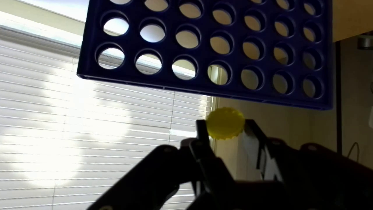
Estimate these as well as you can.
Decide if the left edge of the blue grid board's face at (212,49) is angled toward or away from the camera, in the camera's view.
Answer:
toward
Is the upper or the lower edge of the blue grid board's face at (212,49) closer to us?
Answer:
lower
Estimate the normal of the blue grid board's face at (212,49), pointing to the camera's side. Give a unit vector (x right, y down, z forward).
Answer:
[0.18, -0.13, -0.98]
